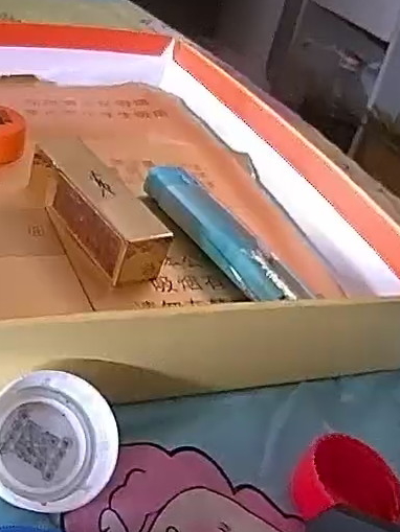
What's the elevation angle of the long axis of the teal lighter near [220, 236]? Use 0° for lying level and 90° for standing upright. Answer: 2 deg.
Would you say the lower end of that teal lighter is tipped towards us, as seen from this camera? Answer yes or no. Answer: Yes.
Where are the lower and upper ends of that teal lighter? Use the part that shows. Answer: [286, 309] and [151, 166]
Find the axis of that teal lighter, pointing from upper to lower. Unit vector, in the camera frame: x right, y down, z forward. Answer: [0.55, 0.63, -0.55]
